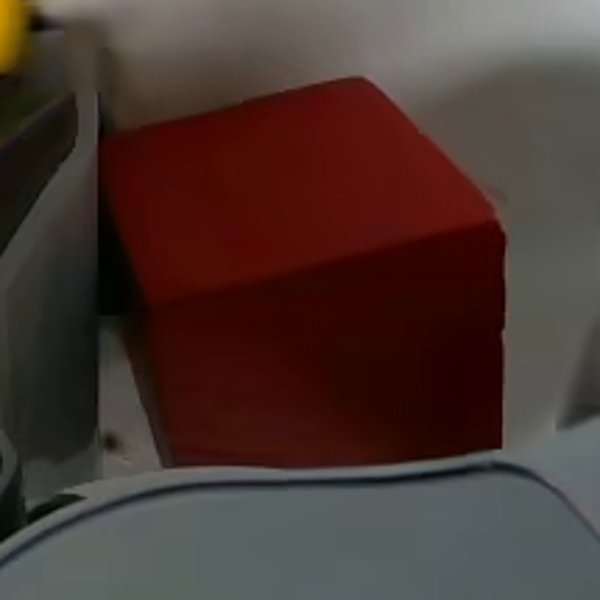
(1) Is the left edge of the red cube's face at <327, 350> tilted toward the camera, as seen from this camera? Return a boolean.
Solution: True
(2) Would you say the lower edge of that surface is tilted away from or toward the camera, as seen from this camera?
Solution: Away.
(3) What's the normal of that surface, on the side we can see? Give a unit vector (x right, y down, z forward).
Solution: [0.30, 0.46, -0.84]
